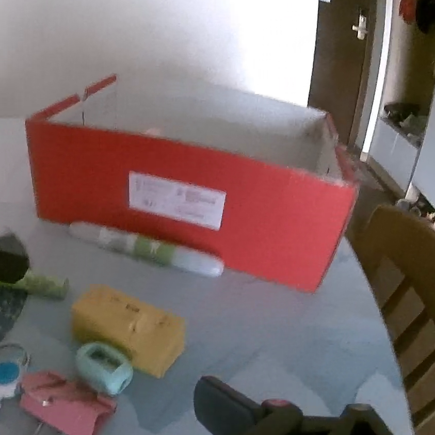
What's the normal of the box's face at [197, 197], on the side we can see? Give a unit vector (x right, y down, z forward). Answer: (-0.19, 0.55, -0.82)
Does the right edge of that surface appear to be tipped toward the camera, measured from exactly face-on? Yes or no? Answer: yes
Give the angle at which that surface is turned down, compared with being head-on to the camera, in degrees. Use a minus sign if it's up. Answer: 31
